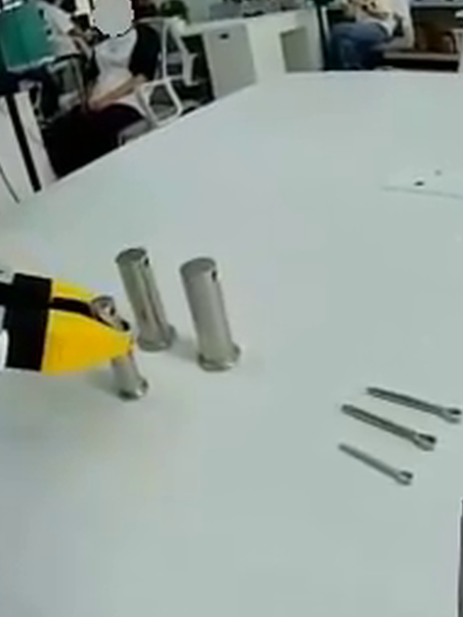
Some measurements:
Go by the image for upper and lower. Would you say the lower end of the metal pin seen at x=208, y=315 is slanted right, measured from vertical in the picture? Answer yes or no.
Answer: Yes
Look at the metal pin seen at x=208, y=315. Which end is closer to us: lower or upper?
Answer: Upper
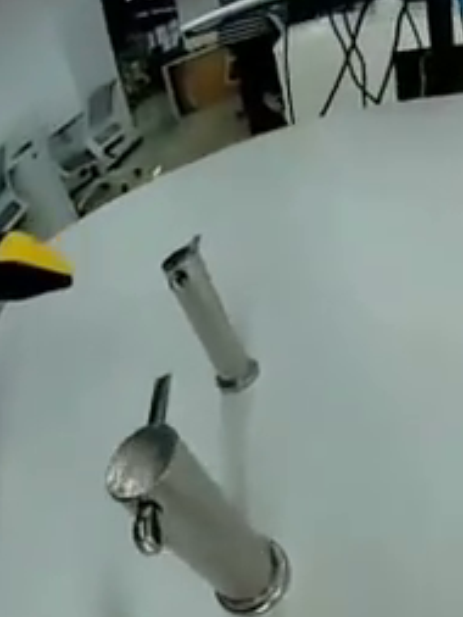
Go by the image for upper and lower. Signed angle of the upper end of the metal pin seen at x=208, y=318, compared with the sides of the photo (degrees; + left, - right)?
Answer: 27
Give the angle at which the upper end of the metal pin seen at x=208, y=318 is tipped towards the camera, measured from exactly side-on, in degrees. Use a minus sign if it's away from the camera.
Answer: 34
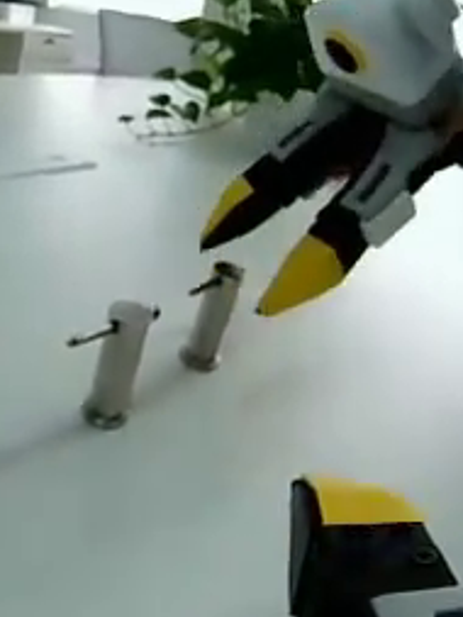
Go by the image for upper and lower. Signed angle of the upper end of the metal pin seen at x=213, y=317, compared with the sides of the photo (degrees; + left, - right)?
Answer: -18
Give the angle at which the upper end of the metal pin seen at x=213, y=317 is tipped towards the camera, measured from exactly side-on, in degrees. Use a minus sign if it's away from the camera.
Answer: 29
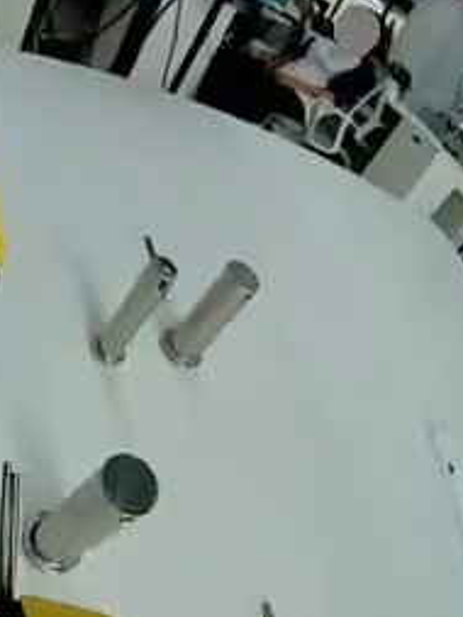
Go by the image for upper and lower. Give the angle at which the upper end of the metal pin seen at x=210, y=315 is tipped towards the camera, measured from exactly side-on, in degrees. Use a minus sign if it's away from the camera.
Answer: 34
